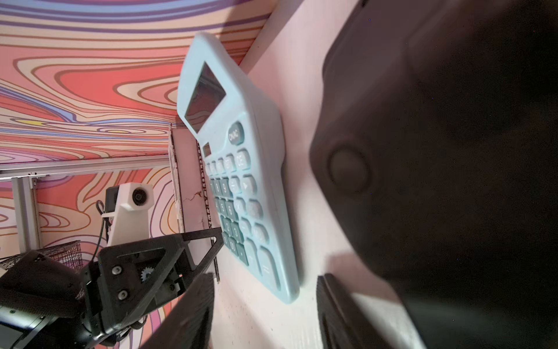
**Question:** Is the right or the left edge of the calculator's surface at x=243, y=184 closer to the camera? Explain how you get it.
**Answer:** Normal (right, down, forward): [-0.79, 0.27, -0.55]
Result: right

